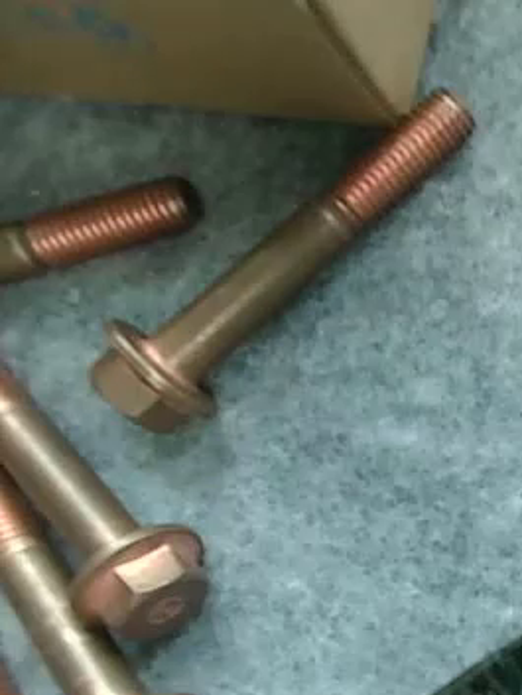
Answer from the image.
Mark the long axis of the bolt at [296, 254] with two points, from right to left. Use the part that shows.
[462, 103] and [121, 413]
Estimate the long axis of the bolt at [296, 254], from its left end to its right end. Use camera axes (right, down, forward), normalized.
x=0.71, y=-0.71, z=-0.05
